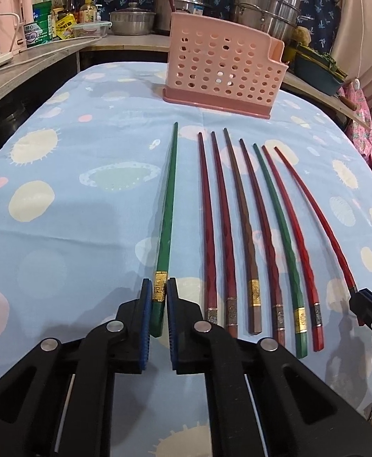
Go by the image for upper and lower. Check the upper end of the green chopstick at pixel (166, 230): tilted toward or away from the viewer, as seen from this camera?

away from the viewer

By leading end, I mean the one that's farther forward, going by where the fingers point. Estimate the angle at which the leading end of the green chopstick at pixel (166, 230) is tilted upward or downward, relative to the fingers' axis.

upward by 39 deg

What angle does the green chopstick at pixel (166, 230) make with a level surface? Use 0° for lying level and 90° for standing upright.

2 deg

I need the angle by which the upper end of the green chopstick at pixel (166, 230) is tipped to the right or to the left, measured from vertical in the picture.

to the right by 6 deg

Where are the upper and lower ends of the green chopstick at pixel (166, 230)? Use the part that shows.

(176, 122) and (154, 337)

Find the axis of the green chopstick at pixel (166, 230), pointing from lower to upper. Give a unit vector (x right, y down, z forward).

[0.03, -0.81, 0.58]

